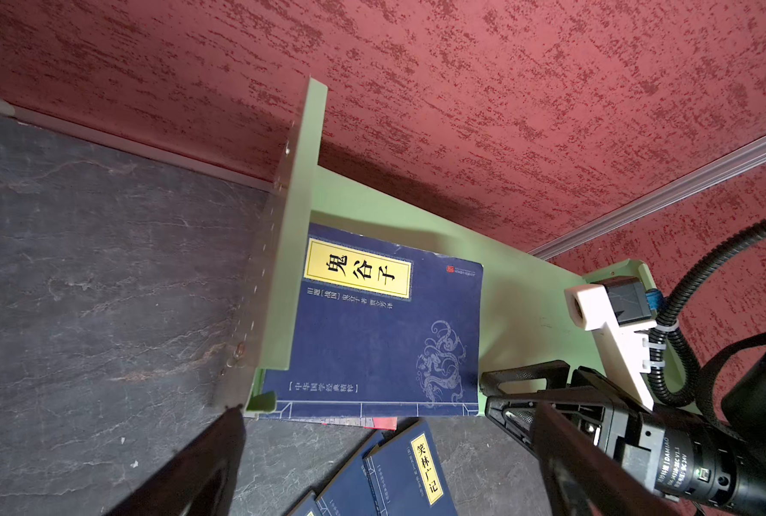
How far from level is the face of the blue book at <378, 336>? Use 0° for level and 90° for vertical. 9°
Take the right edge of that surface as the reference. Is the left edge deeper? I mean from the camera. no
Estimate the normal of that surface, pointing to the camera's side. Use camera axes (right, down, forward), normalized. [0.44, -0.27, -0.86]
